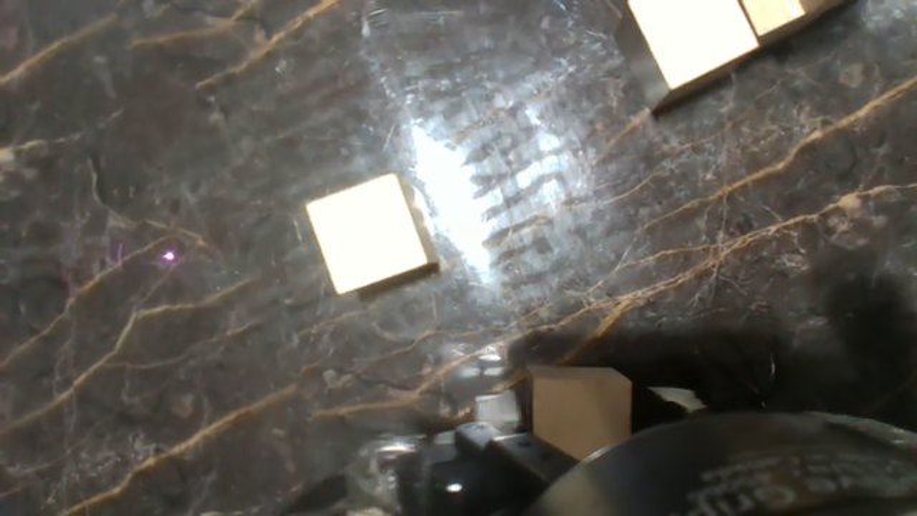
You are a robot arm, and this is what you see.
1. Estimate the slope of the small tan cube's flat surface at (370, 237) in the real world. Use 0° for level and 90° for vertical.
1°.
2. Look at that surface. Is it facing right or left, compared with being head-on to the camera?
Left.
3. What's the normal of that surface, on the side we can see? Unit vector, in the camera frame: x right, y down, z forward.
x=-0.08, y=-0.02, z=-1.00
